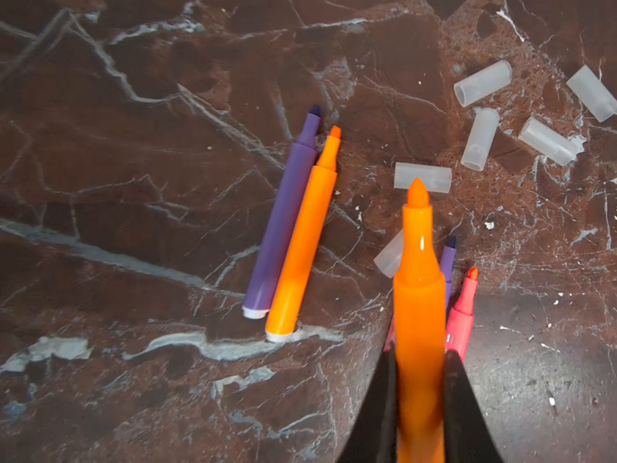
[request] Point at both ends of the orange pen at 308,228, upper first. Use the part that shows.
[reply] 338,127 and 275,342
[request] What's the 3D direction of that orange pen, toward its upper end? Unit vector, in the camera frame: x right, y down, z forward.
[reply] [0.27, -0.96, -0.08]
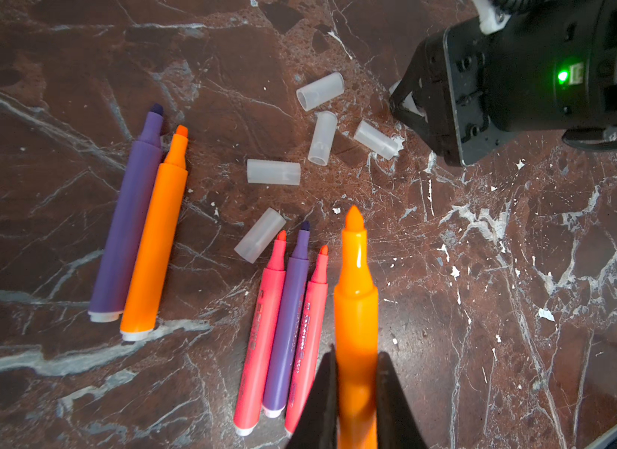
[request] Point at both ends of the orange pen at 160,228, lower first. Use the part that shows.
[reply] 133,341 and 184,126
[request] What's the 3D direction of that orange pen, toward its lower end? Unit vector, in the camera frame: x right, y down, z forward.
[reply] [-0.16, 0.98, -0.11]
